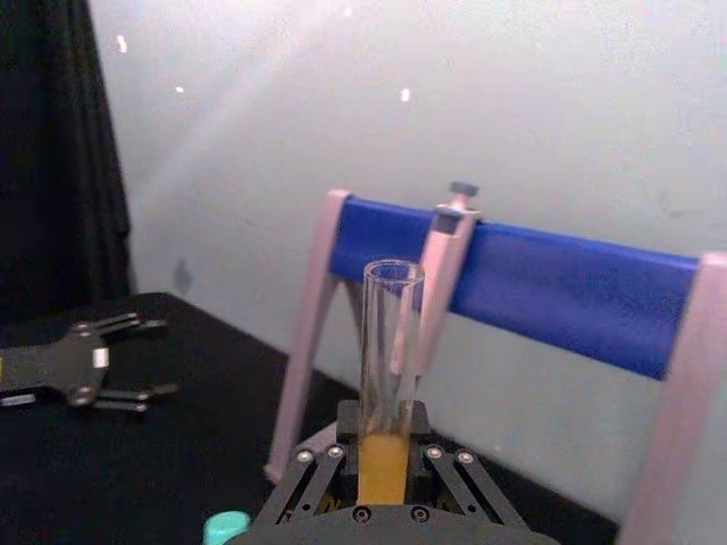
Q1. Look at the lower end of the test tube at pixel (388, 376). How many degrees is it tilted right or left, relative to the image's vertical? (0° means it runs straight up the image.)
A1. 3 degrees left

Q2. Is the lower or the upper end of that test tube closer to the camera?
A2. Upper

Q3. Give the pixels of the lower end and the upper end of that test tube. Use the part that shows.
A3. (381, 505) and (394, 261)

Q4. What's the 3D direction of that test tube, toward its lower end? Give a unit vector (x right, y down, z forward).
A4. [-0.02, 0.93, 0.36]

